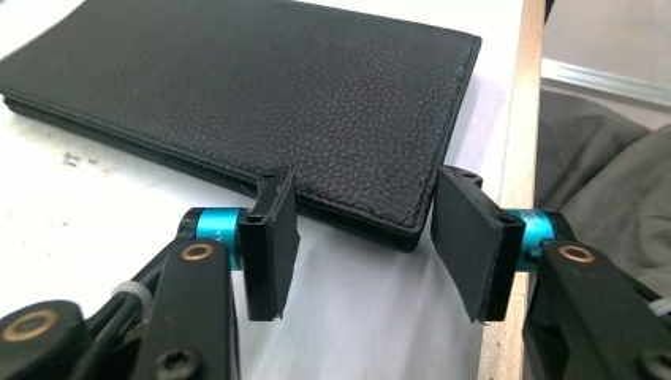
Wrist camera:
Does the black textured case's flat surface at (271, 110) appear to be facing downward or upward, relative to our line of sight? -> Up
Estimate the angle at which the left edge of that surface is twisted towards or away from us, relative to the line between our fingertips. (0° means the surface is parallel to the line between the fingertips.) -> 2° away
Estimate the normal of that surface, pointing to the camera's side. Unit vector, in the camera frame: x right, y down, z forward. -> [-0.03, -0.48, -0.87]
